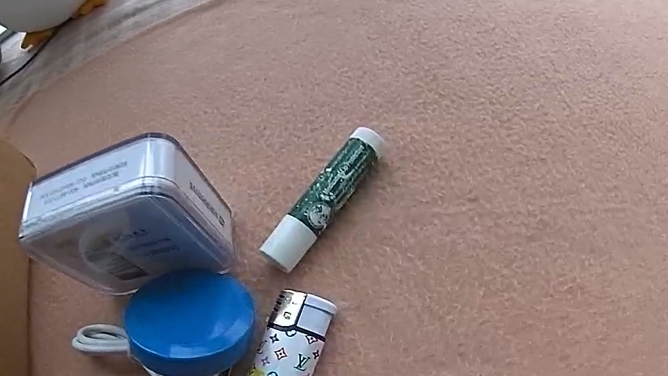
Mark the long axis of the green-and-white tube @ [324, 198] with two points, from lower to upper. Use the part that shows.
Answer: [272, 264] and [376, 133]
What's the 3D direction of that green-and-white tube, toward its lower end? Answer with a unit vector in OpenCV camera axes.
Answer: [-0.59, 0.74, -0.33]
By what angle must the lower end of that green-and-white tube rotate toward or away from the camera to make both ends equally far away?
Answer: turn it 18° away from the camera
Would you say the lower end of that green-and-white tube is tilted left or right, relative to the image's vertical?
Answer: left
